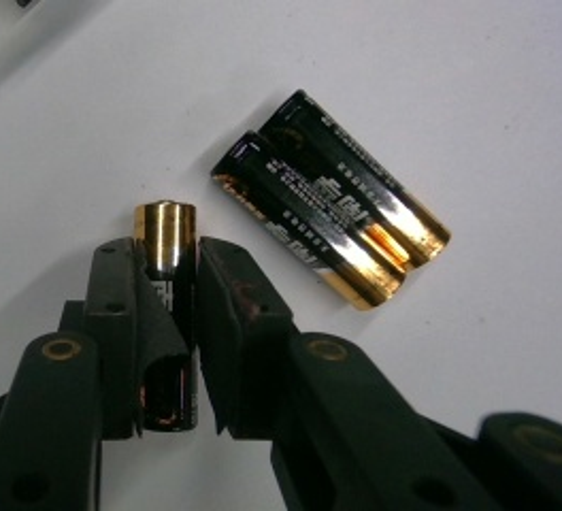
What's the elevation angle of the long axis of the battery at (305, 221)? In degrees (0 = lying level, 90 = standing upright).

2 degrees

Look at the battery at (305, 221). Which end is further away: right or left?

the right end

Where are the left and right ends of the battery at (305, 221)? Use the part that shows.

(227, 152) and (390, 297)

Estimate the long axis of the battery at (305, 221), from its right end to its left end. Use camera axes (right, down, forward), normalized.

x=-0.71, y=-0.66, z=-0.25

